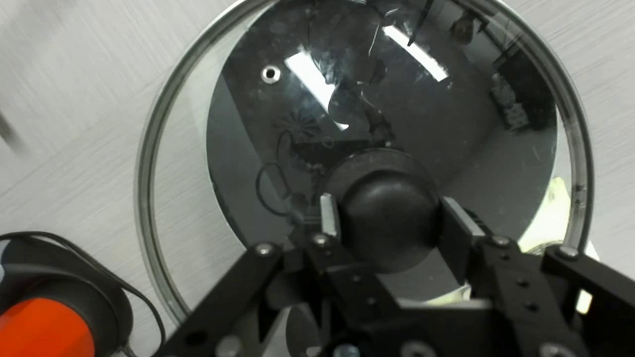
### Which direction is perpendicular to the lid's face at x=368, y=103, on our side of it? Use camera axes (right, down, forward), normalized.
[0.02, 0.11, -0.99]

